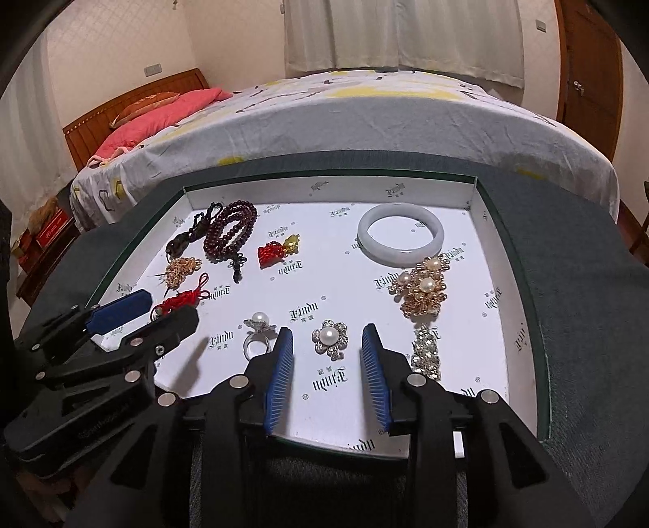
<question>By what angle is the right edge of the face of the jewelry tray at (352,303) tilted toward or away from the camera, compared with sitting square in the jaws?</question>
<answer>8° toward the camera</answer>
